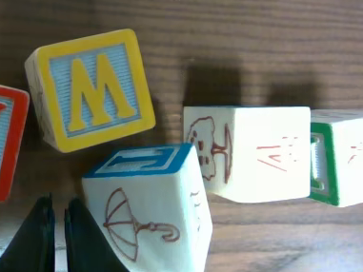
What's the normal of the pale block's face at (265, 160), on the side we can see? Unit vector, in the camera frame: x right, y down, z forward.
[0.55, 0.10, -0.83]
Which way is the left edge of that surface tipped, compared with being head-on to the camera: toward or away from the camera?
Toward the camera.
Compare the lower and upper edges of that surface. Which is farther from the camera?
The lower edge.
